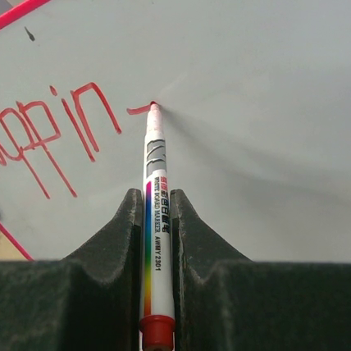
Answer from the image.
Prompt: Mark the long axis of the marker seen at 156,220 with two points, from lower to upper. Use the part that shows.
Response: 158,350 and 155,102

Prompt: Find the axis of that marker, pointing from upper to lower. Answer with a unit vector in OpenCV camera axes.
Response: (0.05, 0.57, -0.82)

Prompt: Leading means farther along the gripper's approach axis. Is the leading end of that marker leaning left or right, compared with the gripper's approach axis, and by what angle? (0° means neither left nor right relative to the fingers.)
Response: Left by 1°.

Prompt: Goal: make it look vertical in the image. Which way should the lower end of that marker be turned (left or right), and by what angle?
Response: Turn it left by 1°.

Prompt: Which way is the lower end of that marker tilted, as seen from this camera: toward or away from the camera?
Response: Toward.

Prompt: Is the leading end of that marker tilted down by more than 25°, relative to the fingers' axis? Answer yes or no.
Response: No.

